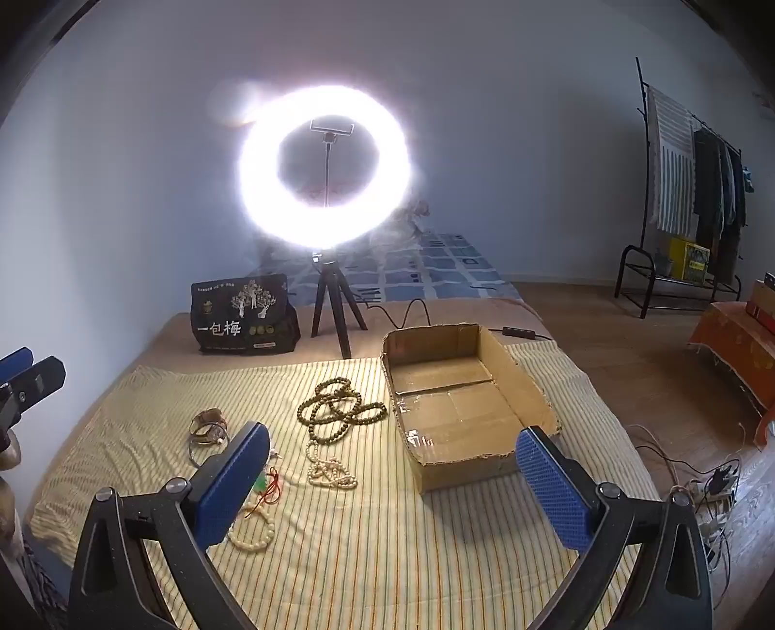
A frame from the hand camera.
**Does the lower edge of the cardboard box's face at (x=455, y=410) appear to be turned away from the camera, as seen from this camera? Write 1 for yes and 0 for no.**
0

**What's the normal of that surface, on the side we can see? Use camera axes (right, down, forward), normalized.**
x=-0.05, y=-0.90, z=-0.43

